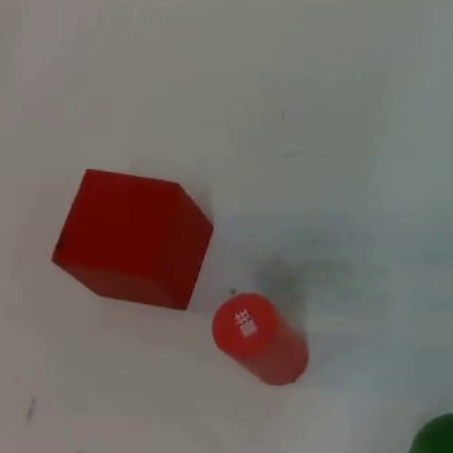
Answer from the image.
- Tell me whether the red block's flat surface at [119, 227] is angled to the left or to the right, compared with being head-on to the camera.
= to the left
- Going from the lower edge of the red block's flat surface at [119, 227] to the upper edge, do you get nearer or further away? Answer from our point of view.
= further away
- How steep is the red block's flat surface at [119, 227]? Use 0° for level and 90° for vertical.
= 2 degrees
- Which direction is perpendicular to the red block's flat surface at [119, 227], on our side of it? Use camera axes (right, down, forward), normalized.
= [-0.25, -0.44, -0.86]
